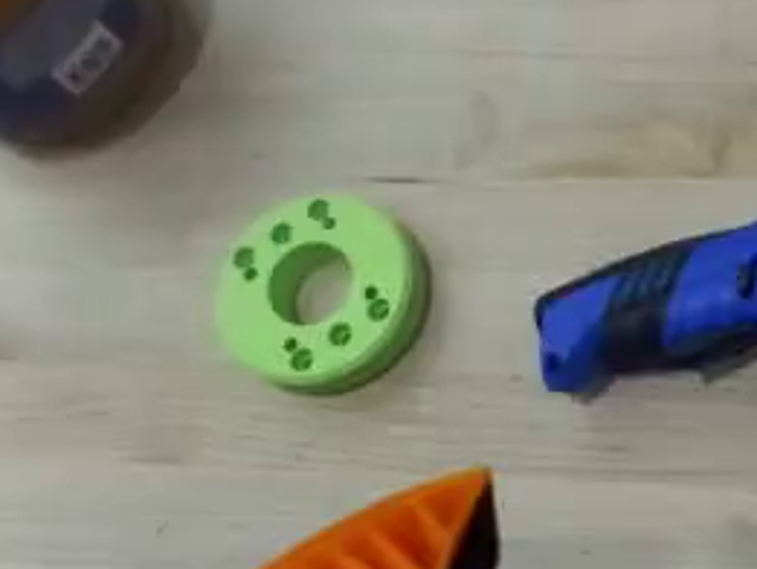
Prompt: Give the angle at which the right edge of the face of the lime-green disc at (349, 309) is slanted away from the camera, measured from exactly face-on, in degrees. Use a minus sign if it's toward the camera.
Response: -28

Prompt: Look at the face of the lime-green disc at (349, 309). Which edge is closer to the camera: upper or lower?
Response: the lower edge

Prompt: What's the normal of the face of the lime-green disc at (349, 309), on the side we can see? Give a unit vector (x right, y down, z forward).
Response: (-0.42, -0.37, -0.83)

